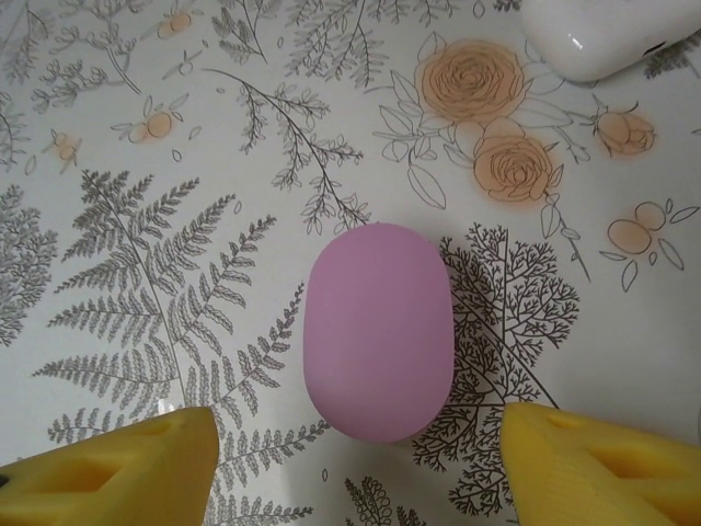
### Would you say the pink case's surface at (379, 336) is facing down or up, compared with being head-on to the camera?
up

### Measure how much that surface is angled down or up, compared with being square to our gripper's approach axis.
up by 44 degrees

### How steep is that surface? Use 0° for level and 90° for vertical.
1 degree

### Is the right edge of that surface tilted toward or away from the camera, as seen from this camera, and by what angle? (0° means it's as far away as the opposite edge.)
toward by 7 degrees

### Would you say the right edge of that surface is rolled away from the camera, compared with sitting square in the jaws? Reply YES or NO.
NO

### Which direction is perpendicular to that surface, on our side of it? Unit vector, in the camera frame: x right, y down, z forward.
(-0.19, -0.32, -0.93)

